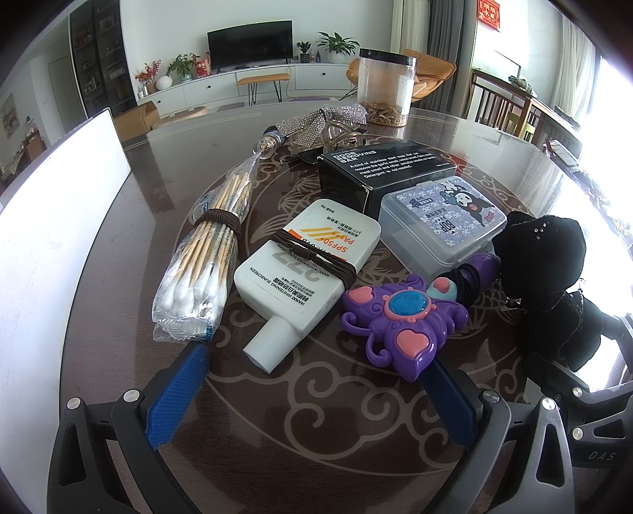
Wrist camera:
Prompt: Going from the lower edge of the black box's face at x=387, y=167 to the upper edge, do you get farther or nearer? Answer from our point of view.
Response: Farther

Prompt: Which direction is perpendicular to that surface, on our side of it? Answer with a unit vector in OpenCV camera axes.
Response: [0.00, -0.63, -0.78]

